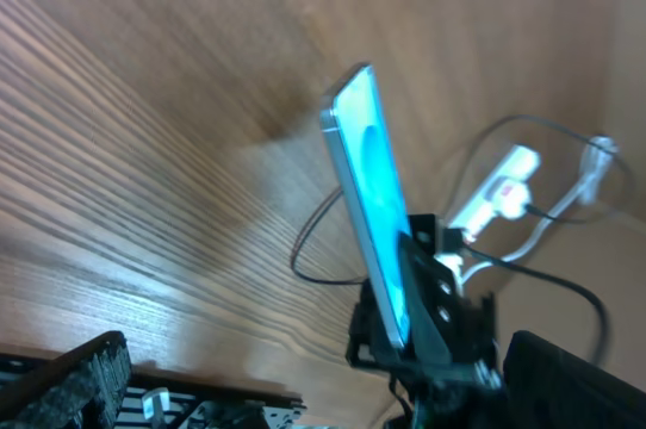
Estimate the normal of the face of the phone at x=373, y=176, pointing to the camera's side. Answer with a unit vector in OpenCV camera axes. (0.89, -0.02, -0.46)
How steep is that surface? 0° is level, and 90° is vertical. 39 degrees.
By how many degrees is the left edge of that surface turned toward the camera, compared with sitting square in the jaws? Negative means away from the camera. 62
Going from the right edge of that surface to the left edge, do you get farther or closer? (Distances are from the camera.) Closer.
